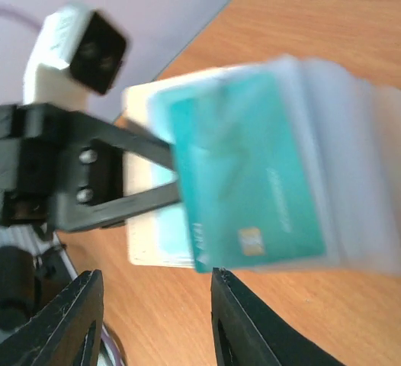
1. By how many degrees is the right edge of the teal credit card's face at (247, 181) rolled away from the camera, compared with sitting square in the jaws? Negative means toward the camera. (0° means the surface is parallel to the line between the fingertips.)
-25
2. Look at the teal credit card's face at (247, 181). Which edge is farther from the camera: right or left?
the left edge
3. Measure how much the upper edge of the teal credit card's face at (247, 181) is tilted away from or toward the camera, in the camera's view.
10 deg away from the camera
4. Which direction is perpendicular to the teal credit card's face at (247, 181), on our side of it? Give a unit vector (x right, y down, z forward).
x=-0.29, y=-0.17, z=-0.94
